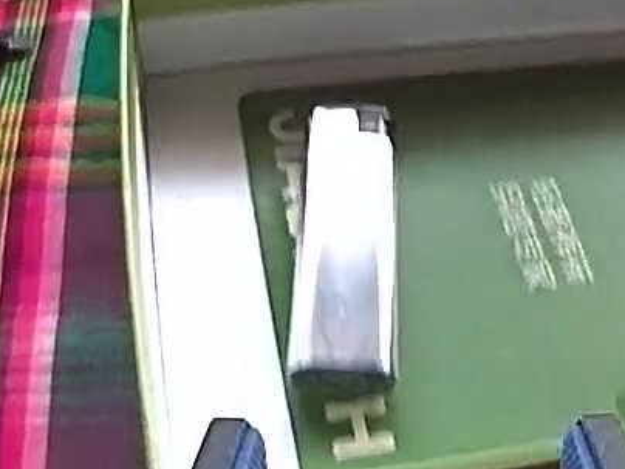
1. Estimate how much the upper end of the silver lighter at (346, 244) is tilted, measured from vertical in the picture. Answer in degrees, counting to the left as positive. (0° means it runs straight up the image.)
-1
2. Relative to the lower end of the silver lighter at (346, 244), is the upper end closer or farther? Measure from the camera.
Farther
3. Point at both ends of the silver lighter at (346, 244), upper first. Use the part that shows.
(349, 104) and (345, 384)
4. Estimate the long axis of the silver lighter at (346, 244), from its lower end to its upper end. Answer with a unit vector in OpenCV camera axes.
x=0.03, y=-0.79, z=0.61
